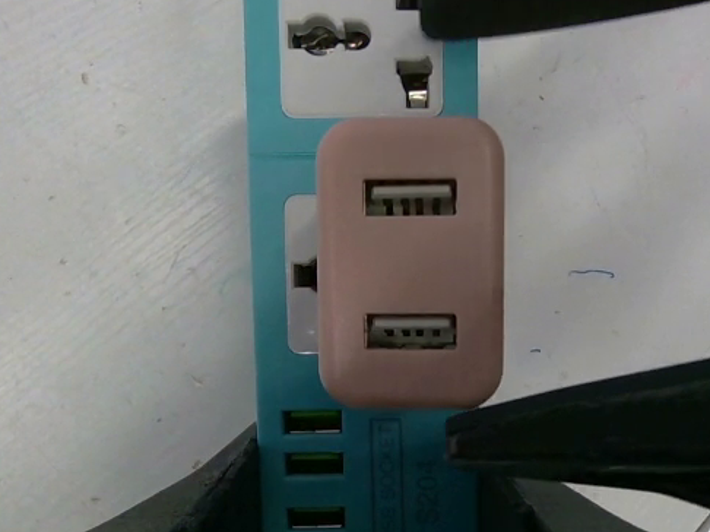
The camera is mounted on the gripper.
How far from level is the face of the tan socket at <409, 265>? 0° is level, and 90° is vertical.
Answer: 21 deg
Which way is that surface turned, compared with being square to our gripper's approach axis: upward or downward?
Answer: Upward
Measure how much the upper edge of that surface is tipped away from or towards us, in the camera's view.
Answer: 3 deg away from us
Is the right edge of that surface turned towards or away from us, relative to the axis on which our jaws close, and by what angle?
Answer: 2 deg towards us
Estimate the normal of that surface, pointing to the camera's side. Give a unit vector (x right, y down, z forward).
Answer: x=-0.11, y=-0.04, z=-0.99
